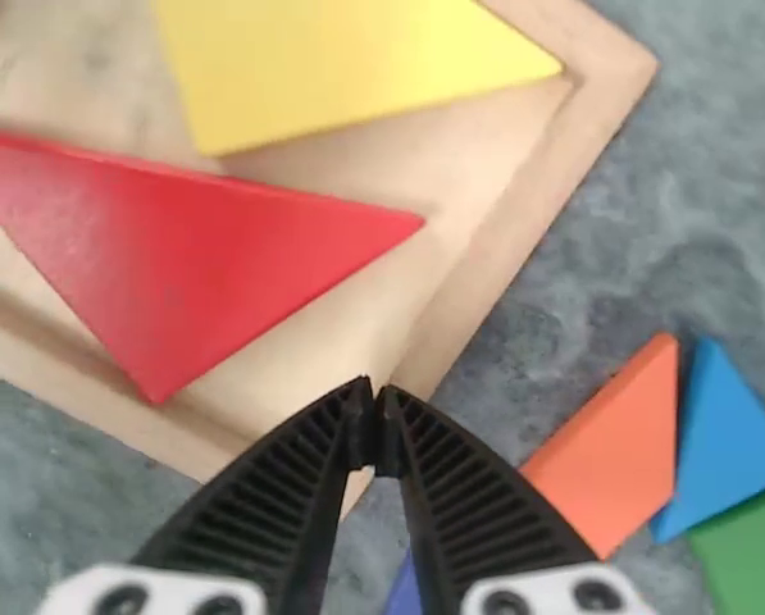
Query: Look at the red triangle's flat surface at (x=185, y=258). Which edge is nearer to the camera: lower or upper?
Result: The upper edge.
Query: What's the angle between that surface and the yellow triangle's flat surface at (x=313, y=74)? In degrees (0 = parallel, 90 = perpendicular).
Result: 1°.
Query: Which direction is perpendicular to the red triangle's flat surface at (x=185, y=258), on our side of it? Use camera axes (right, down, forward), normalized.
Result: (-0.07, 0.29, -0.96)
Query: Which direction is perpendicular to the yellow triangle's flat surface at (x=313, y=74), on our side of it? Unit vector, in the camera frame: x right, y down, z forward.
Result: (-0.07, 0.30, -0.95)
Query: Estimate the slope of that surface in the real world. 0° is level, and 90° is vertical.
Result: 3°.
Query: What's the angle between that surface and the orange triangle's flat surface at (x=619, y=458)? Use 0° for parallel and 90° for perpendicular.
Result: 4°.
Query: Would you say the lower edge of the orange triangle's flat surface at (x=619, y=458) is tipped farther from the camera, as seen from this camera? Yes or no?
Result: Yes.
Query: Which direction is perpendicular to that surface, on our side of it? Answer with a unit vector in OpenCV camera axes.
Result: (-0.11, 0.24, -0.96)
